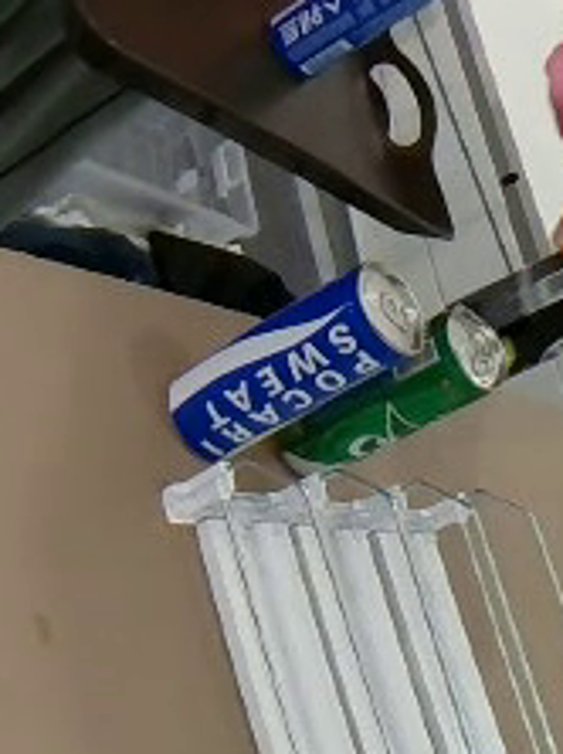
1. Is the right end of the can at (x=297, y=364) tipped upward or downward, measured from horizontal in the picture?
up
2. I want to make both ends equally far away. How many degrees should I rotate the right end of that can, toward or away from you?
turn it away from me by 29°
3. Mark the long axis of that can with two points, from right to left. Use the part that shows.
(x=417, y=300) and (x=179, y=432)
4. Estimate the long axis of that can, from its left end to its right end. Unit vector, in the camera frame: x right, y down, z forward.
x=0.77, y=-0.41, z=-0.49
